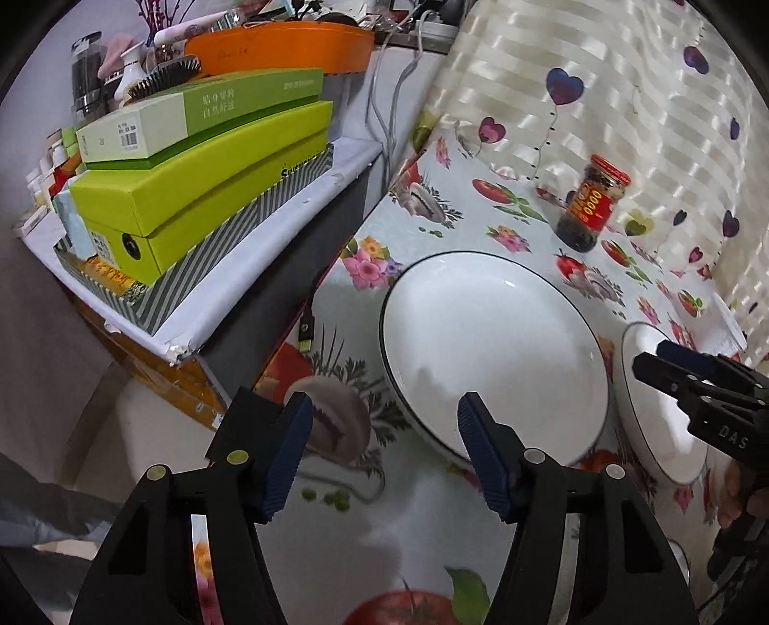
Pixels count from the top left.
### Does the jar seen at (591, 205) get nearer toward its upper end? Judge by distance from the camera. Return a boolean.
true

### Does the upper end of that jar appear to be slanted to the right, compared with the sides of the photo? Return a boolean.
true

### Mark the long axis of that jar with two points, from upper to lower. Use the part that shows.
(611, 163) and (569, 246)

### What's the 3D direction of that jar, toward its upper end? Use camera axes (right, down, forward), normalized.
[0.14, -0.66, -0.74]

